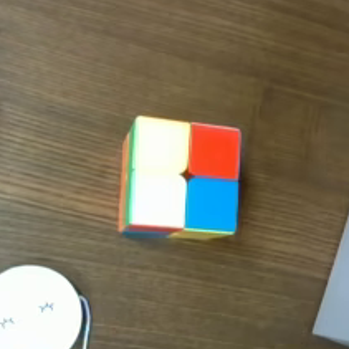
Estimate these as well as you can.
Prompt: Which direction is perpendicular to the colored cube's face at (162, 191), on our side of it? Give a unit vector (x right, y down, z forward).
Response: x=0.20, y=-0.18, z=-0.96

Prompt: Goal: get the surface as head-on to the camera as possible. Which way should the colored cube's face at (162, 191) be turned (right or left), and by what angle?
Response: Turn it left by 10 degrees.

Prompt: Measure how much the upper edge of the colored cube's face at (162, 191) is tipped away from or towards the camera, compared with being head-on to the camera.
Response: Away by 9 degrees.

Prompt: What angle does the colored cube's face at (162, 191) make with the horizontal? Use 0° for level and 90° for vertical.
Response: 0 degrees.

